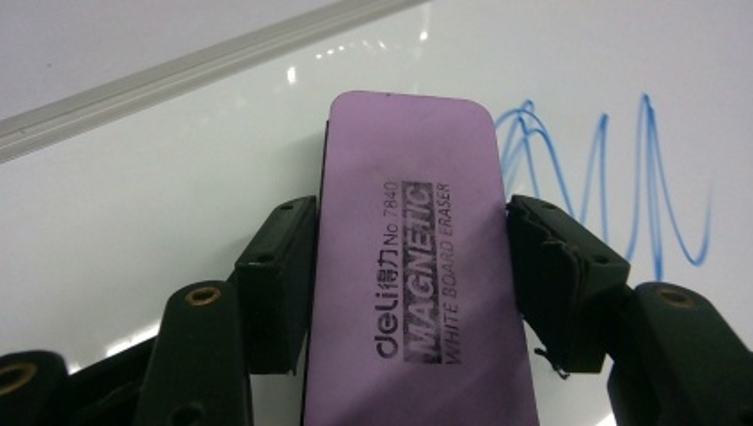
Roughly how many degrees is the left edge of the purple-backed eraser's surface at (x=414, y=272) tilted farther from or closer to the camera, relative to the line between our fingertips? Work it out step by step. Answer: Normal (right, down, forward): (0.06, -0.42, -0.90)
Line between the fingertips: (1.00, 0.01, 0.00)
Result: 3 degrees closer.
